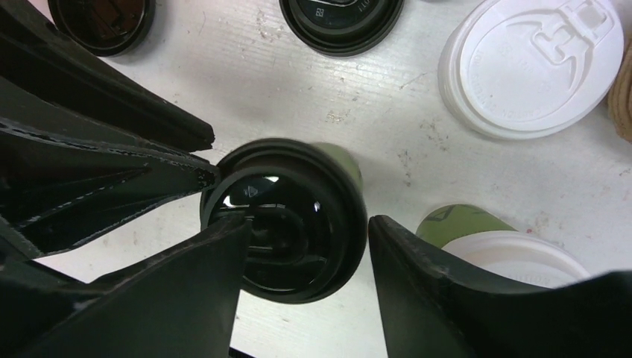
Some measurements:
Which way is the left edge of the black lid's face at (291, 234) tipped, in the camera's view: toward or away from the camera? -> away from the camera
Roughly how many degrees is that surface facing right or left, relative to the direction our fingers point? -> left by 13°
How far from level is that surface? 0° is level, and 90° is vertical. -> 2°
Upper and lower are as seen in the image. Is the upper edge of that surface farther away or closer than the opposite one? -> closer
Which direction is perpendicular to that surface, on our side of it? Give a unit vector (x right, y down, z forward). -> x=-0.17, y=0.19, z=-0.97
